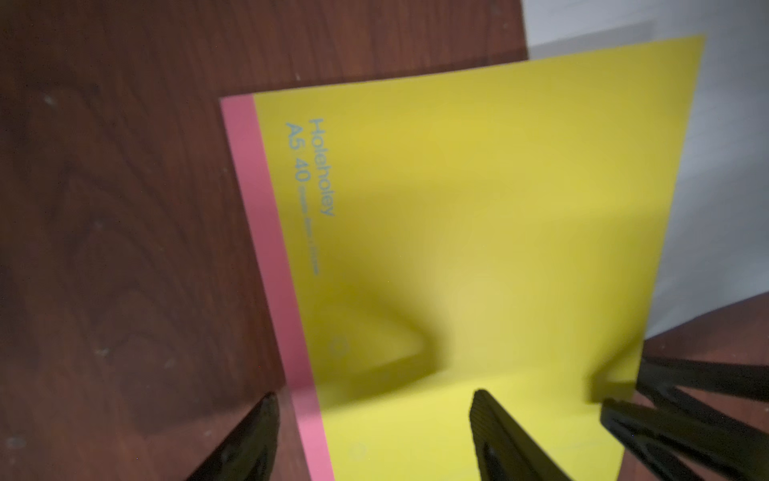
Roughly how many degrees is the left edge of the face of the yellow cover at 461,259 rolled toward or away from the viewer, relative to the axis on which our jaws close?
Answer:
5 deg toward the viewer
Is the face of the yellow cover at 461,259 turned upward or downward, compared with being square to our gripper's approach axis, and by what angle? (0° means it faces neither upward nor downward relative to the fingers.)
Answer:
11 deg upward
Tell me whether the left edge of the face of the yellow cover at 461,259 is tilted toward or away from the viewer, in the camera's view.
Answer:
toward the viewer
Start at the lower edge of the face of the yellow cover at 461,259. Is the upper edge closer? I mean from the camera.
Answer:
yes
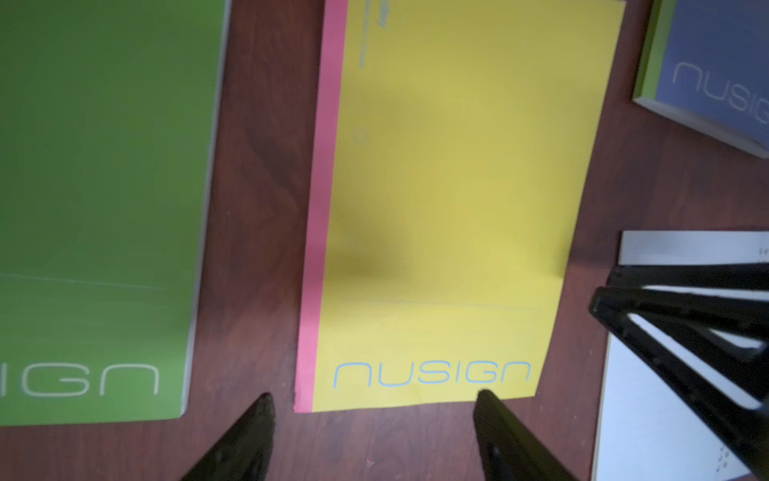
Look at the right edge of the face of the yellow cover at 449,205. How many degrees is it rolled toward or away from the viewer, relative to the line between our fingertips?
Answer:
13 deg away from the viewer
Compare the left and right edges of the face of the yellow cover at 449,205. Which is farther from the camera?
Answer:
the right edge
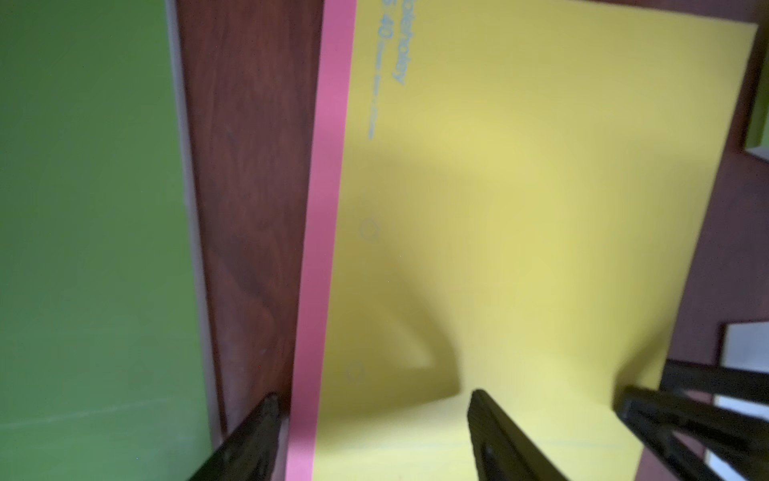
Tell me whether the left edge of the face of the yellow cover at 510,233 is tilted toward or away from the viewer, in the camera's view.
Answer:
toward the viewer
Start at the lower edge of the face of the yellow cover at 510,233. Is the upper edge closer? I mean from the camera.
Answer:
yes
